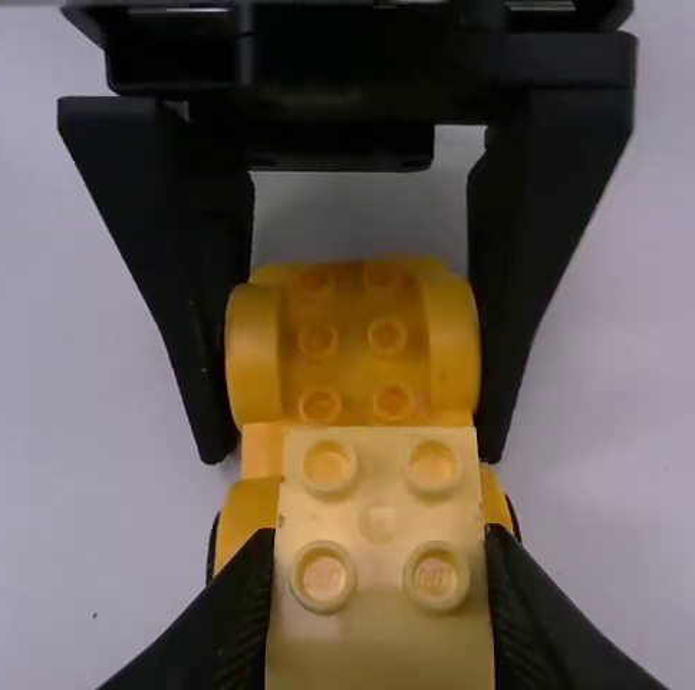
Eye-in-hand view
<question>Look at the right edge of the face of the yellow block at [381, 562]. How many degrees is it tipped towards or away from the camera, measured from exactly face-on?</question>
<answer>1° towards the camera</answer>
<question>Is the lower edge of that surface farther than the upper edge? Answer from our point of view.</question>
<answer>no</answer>
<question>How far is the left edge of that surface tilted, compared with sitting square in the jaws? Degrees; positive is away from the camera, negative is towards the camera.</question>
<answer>0</answer>
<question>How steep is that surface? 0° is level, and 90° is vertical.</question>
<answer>2°</answer>
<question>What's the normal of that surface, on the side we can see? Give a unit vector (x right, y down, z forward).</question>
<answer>[-0.07, -0.50, -0.86]</answer>
